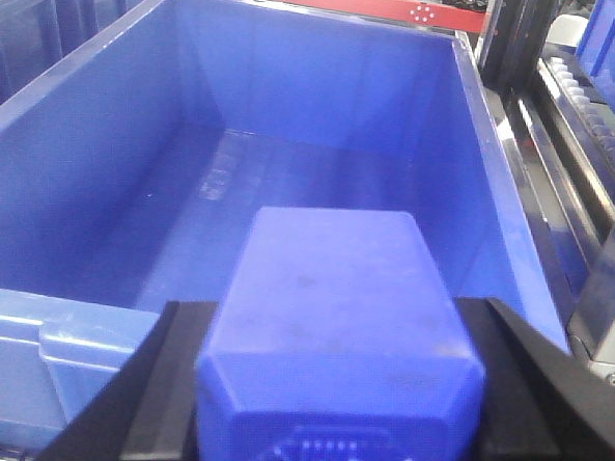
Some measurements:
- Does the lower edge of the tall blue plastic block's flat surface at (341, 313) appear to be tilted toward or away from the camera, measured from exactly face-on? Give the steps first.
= Normal (right, down, forward): (0.02, -0.90, -0.43)
Result: toward the camera
